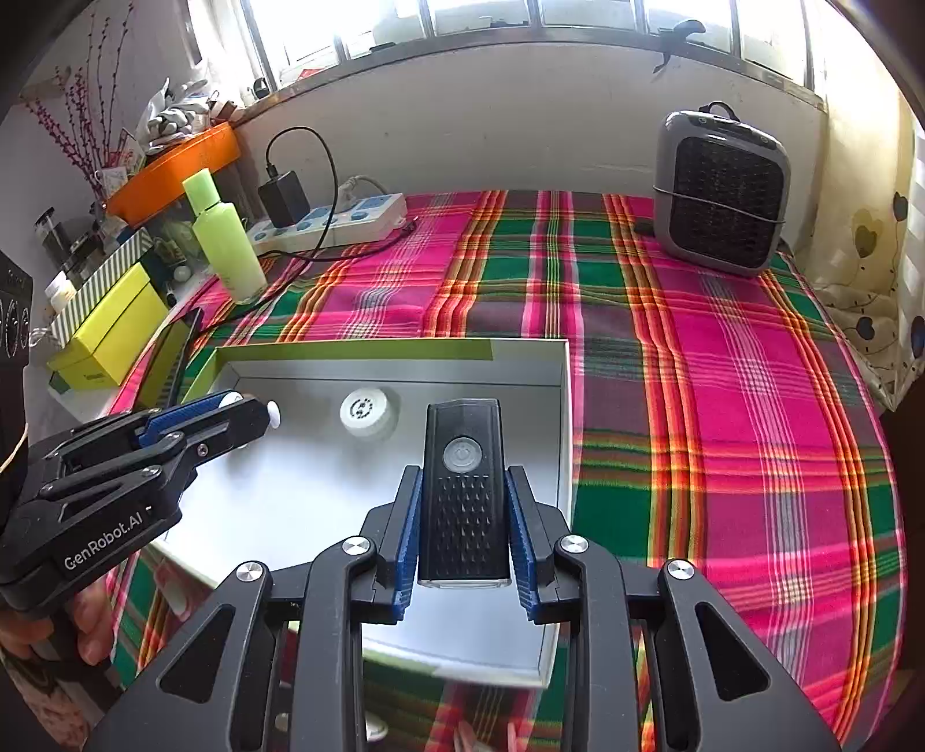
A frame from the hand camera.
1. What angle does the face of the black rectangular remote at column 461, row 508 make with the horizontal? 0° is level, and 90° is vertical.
4 degrees
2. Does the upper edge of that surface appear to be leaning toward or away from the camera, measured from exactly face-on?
away
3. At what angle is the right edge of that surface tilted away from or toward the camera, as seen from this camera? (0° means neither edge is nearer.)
7 degrees toward
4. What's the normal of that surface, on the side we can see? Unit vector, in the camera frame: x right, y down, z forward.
[-0.12, -0.60, -0.79]
